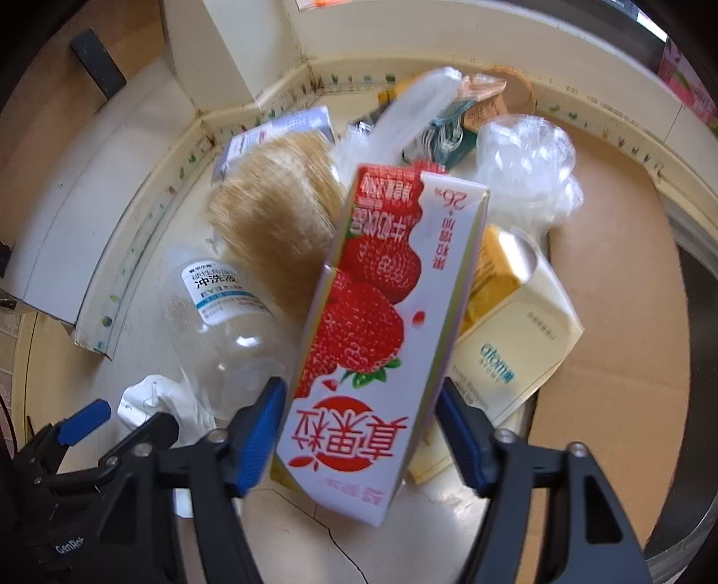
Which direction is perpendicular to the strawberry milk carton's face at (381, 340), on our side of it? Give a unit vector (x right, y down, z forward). [-0.27, -0.16, -0.95]
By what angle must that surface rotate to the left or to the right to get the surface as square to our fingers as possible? Turn it to the right by 16 deg.
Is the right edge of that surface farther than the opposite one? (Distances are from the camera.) No.
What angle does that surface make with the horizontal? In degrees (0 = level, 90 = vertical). 14 deg.
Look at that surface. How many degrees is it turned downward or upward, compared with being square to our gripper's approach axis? Upward by 21 deg.
